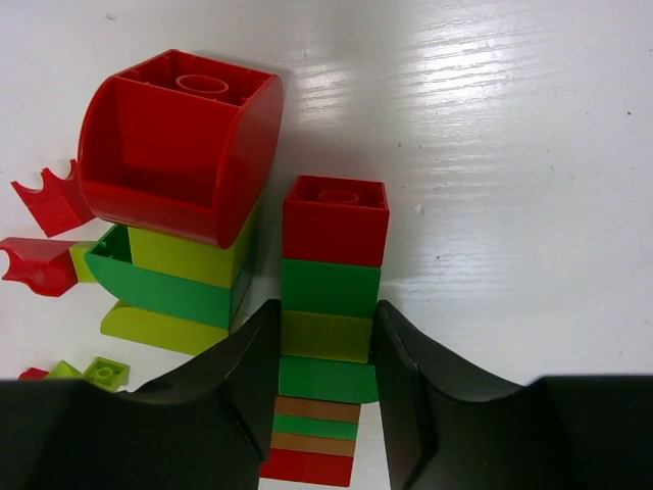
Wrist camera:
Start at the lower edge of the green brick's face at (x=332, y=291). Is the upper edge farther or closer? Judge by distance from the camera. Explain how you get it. Normal (right, down, forward): x=-0.05, y=0.39, z=-0.92
Result: Closer
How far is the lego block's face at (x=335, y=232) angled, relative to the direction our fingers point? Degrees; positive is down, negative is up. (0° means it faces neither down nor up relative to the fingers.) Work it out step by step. Normal (right, down, forward): x=-0.05, y=0.42, z=-0.90
Fingers: x=0.00, y=-0.75, z=0.67
Result: -23
